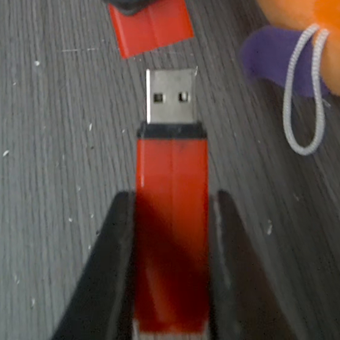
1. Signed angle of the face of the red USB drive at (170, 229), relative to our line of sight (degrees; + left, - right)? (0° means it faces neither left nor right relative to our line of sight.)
1
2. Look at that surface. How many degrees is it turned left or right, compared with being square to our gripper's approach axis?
0 degrees
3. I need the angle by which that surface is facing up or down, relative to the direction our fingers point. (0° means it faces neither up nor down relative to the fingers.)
Up by 41 degrees
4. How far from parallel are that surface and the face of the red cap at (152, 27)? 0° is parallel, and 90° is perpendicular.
23 degrees
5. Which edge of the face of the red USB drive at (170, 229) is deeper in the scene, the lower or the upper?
Lower
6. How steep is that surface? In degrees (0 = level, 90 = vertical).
19 degrees
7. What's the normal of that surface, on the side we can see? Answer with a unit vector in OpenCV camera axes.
[-0.02, 0.15, -0.99]
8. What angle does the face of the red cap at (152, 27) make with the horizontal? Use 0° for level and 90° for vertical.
41 degrees
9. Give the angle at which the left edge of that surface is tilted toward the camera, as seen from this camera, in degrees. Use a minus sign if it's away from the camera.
4
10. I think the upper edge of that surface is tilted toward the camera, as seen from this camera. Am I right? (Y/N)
Y
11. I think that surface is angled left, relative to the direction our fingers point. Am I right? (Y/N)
N
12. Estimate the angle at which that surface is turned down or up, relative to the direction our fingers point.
Up by 20 degrees
